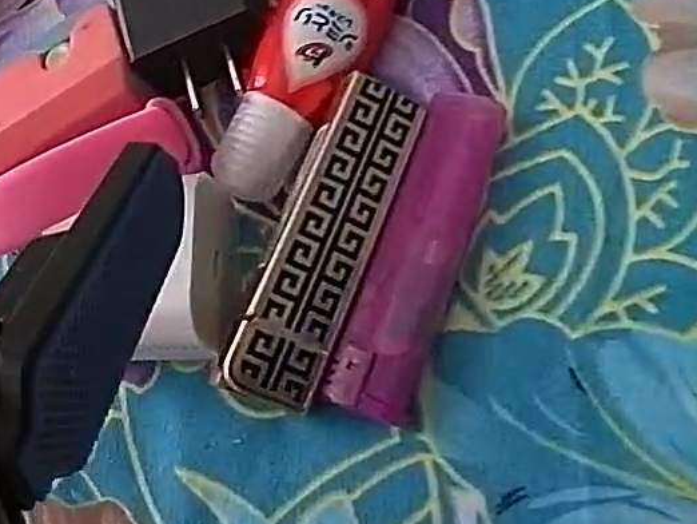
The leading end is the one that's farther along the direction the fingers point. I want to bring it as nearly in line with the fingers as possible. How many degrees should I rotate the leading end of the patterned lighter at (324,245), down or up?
Turn it down by 38°
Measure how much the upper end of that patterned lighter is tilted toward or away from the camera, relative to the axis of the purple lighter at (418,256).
Toward by 2°
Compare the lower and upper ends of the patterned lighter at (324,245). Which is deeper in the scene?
Upper
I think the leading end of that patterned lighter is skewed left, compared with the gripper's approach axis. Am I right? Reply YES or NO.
NO
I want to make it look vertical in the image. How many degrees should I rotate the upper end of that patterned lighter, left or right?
Turn it left by 21°
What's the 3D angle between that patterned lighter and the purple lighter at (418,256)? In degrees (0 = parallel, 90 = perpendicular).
2°
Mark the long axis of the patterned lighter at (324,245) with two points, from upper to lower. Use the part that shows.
(387,81) and (261,407)
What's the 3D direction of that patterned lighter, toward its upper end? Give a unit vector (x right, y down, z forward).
x=0.34, y=-0.92, z=0.20
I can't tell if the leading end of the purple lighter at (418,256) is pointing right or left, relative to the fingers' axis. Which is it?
Right
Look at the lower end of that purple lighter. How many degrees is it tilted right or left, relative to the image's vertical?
Left by 20°
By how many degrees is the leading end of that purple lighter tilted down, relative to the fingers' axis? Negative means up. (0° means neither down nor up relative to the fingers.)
-36
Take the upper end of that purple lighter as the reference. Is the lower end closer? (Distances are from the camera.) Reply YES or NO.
YES
